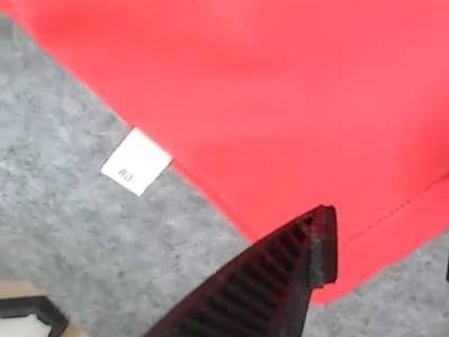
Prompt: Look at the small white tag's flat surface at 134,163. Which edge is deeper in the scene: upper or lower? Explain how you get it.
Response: Normal (right, down, forward): [-0.27, 0.48, -0.84]
Result: Lower

